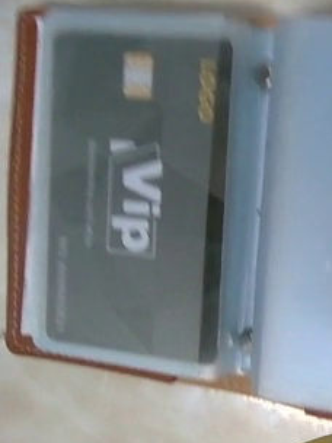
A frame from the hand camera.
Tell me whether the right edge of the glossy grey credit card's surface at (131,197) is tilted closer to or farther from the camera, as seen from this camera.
closer to the camera
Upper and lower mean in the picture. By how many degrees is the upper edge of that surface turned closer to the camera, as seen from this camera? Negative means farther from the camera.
0
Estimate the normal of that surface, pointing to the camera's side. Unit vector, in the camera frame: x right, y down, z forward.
[-0.63, 0.04, -0.77]
